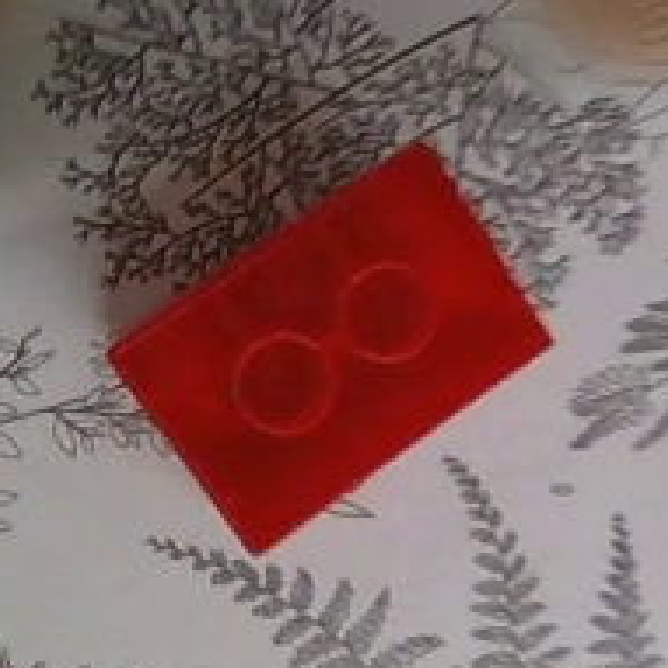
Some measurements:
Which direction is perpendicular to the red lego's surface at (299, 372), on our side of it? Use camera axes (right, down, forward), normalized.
x=0.15, y=0.05, z=-0.99
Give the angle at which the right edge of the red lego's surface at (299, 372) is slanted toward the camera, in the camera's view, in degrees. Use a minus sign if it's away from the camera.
-7
